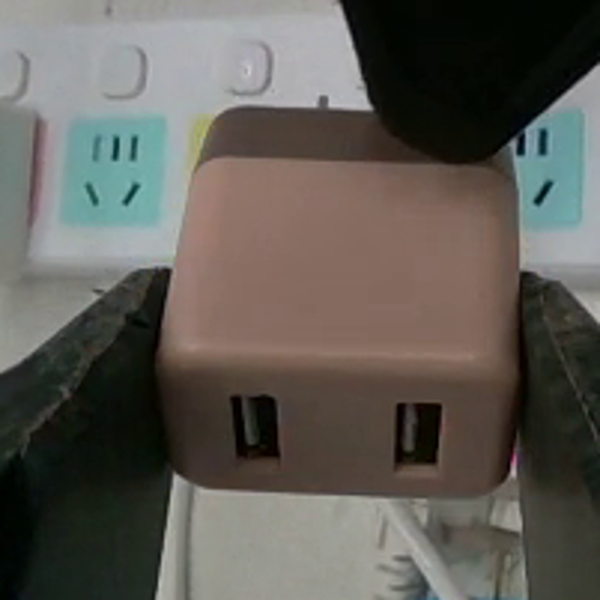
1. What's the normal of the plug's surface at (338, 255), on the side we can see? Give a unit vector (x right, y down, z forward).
(-0.05, -0.62, -0.79)
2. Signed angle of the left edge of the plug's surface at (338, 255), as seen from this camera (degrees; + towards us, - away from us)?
-2
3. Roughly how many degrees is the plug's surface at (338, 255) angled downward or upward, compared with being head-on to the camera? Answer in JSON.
{"direction": "up", "degrees": 40}
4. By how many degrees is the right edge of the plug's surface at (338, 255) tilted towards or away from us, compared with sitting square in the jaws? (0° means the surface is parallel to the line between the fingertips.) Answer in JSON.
{"direction": "away", "degrees": 1}
